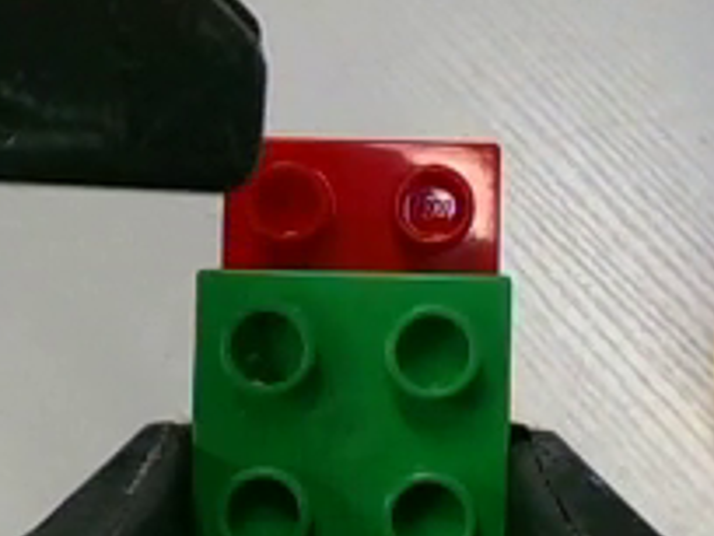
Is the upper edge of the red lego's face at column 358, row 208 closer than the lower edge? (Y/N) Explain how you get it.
Normal (right, down, forward): [-0.03, -0.20, -0.98]
Result: N
